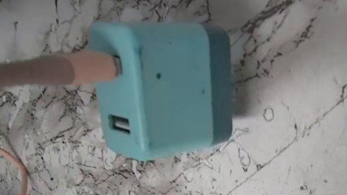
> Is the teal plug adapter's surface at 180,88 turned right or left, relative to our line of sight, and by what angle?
Right by 26 deg
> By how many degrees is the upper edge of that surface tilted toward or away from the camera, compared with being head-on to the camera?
Toward by 3 deg
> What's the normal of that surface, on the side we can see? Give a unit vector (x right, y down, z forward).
[0.43, 0.06, -0.90]
